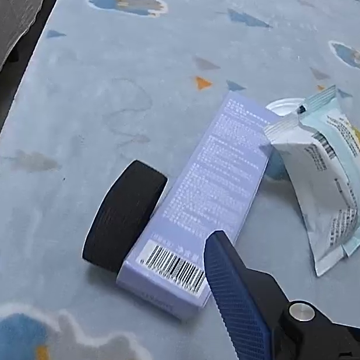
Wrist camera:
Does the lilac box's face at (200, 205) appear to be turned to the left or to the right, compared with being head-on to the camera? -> Right.
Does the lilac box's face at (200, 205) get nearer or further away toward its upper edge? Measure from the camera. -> Further away.
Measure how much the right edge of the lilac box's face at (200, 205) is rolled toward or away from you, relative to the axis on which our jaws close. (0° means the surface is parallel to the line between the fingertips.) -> Away by 2°.
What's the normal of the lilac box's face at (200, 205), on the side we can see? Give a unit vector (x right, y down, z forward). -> x=0.23, y=-0.56, z=-0.80
